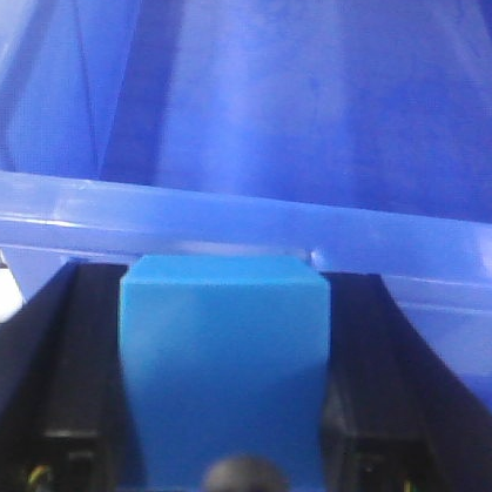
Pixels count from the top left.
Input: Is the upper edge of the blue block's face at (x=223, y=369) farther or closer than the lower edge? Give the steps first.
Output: Normal (right, down, forward): x=0.10, y=0.14, z=-0.98
Result: closer
